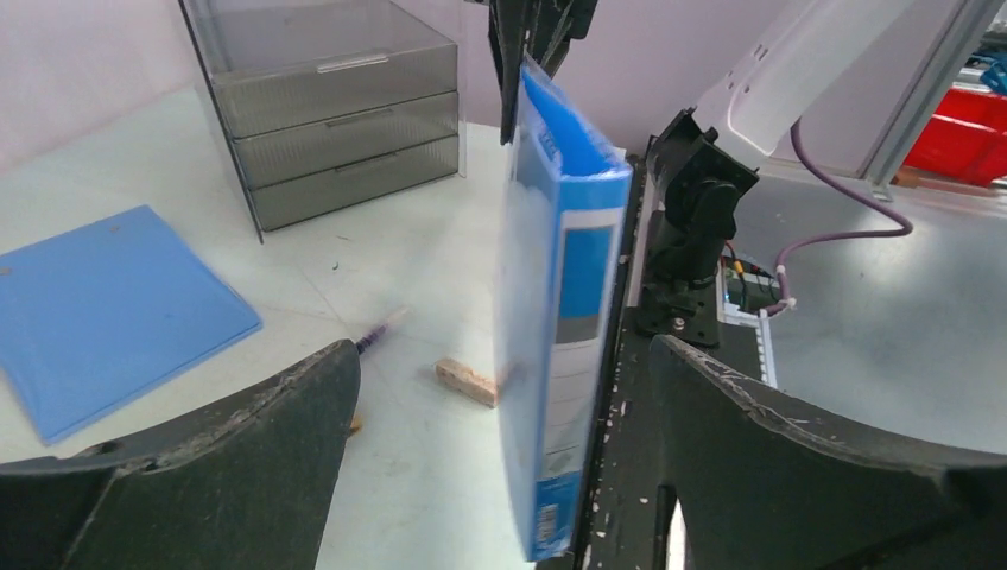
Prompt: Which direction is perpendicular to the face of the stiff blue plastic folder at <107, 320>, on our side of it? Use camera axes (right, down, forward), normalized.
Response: (0.08, -0.72, -0.69)

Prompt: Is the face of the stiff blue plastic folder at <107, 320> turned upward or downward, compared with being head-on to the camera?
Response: Upward.

